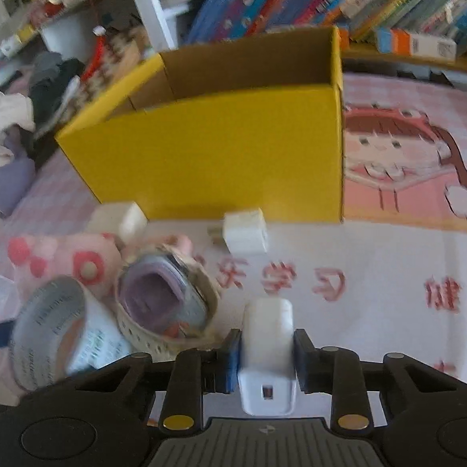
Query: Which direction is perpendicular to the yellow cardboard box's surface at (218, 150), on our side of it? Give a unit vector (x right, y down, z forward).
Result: [-0.27, 0.77, -0.57]
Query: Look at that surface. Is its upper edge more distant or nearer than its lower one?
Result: nearer
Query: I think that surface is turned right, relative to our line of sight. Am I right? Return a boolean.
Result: false
